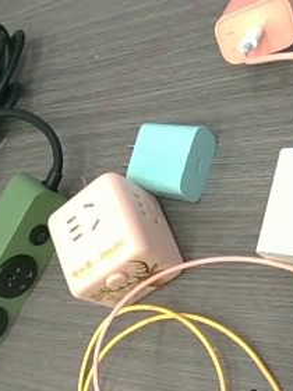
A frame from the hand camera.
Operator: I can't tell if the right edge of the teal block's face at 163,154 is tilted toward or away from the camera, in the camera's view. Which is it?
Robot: Toward the camera.
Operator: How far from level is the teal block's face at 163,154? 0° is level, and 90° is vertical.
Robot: 1 deg.
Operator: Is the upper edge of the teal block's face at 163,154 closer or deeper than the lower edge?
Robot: Deeper.
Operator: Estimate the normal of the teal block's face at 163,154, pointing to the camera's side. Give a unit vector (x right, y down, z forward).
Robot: (-0.52, -0.33, -0.79)
